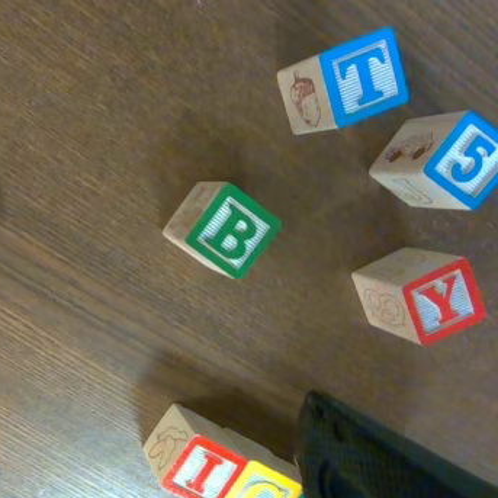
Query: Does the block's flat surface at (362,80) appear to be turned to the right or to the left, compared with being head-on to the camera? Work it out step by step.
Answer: Normal (right, down, forward): x=0.40, y=0.14, z=-0.91
Result: right
